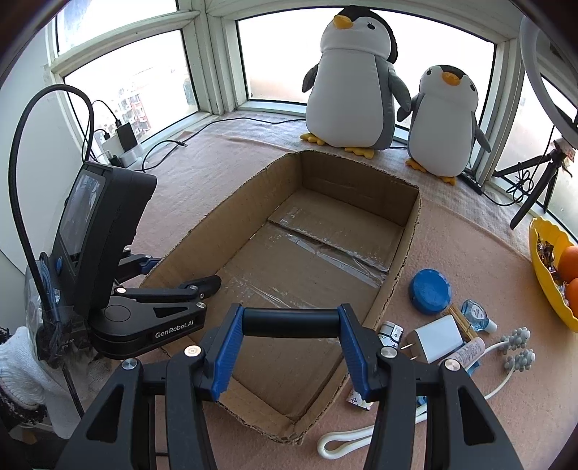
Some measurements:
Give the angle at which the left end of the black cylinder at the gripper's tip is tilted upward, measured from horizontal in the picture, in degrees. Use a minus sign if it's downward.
1
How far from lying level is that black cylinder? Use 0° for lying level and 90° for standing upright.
1°
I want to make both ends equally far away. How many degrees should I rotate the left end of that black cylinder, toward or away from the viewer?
turn it toward the viewer by 2°
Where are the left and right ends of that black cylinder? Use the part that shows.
[242, 322] and [339, 323]
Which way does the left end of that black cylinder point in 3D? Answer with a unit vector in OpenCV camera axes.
[-1.00, 0.00, 0.05]
